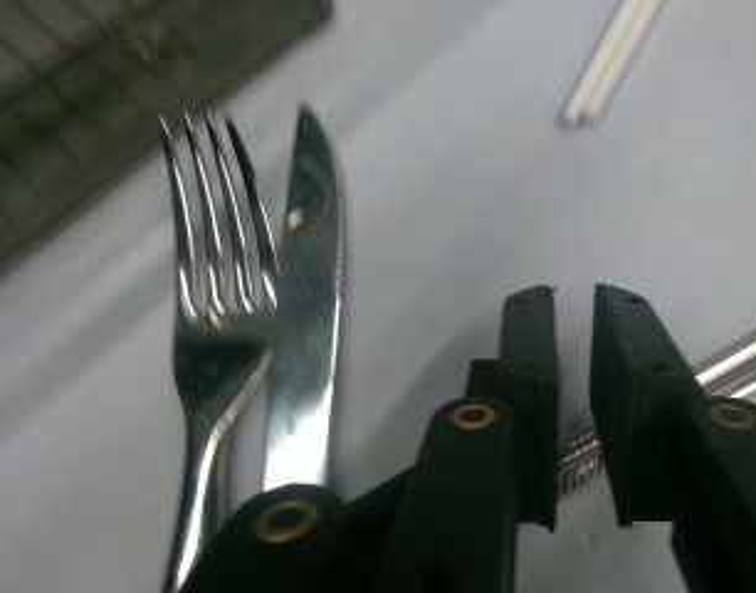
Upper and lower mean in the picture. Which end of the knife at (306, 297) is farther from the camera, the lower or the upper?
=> the upper end
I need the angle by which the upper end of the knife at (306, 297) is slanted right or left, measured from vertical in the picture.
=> right by 4 degrees
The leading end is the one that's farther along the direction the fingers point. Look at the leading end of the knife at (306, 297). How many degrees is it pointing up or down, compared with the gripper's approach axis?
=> up by 50 degrees
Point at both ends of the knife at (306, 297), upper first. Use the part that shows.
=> (321, 109) and (293, 488)
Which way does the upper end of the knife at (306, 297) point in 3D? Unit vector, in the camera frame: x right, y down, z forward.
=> [0.02, -0.92, 0.39]
